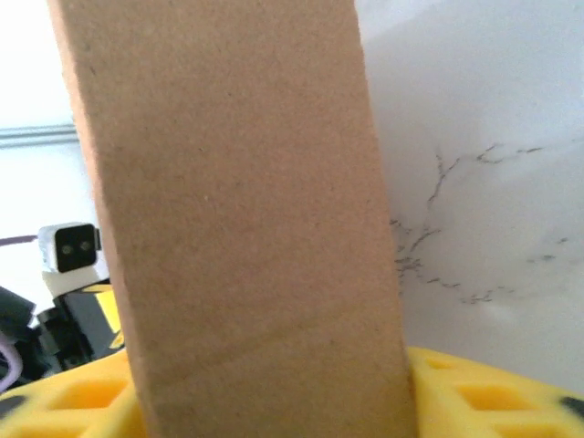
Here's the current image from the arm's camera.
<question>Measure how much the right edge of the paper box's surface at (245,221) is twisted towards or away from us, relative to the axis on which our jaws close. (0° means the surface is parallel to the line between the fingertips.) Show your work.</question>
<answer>Normal (right, down, forward): (0.33, 0.06, -0.94)
Line between the fingertips: (1.00, 0.00, -0.01)
Result: 20 deg away</answer>
